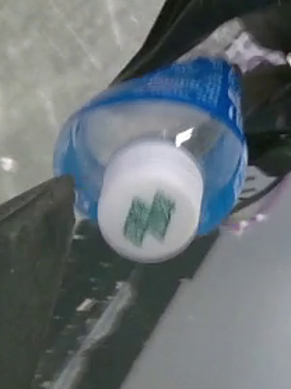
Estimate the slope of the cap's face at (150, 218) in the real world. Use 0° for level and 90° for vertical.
54 degrees

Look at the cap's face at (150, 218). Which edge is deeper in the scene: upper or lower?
the lower edge

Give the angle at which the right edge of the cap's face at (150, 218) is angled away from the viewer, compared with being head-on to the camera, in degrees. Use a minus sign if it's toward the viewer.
-2

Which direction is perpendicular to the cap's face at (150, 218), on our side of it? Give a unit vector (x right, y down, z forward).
(-0.04, 0.43, -0.90)

